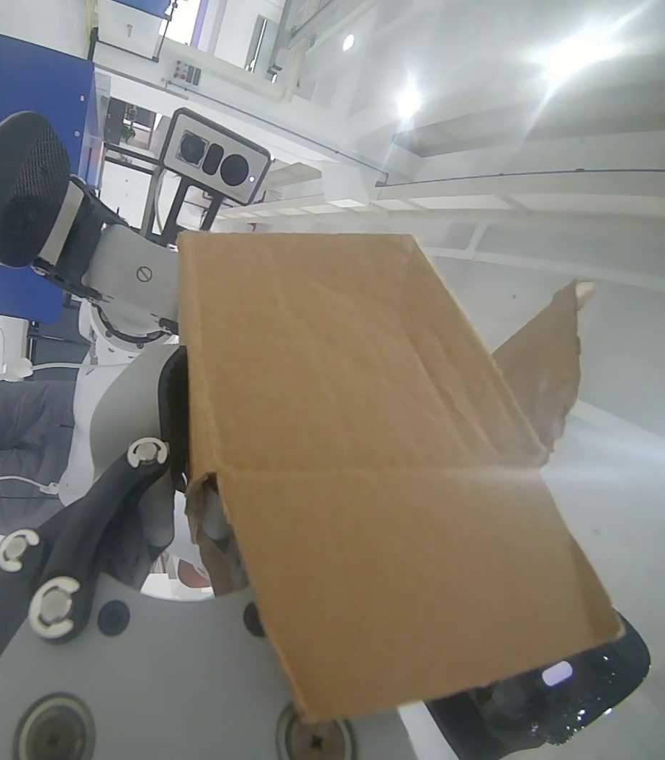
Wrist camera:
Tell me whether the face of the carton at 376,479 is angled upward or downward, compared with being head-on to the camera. Upward.
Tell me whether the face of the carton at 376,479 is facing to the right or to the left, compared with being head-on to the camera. To the right.
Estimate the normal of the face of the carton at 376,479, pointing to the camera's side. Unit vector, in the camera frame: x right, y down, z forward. [0.35, -0.57, -0.74]
